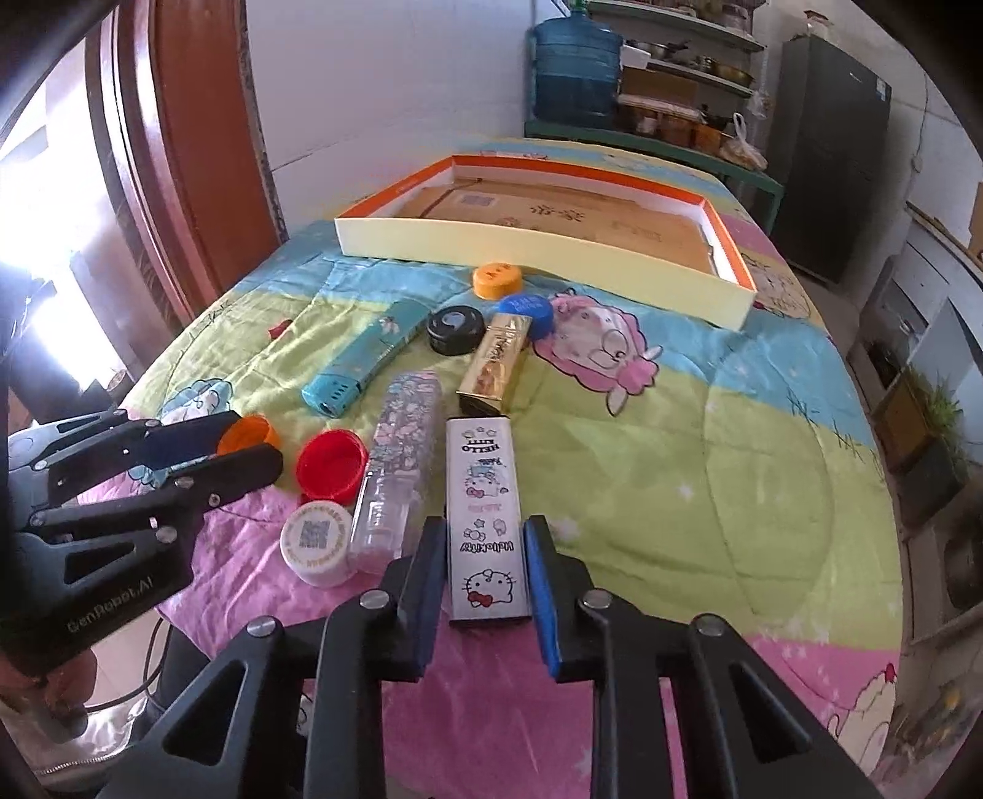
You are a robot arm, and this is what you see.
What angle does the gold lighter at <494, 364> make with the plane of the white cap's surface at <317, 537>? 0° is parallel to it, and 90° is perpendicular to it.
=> 4 degrees
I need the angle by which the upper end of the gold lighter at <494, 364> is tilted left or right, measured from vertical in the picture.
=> right by 19 degrees
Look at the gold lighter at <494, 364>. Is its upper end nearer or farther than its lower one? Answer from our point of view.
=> farther
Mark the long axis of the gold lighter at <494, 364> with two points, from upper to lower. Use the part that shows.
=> <513, 310> and <476, 418>
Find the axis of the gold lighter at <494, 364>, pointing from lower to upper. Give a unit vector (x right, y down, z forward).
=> [0.24, -0.77, 0.59]
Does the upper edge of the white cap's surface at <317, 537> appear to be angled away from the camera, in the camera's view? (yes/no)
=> yes
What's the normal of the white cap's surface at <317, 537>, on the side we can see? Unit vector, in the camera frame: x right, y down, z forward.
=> [0.00, -0.67, -0.74]
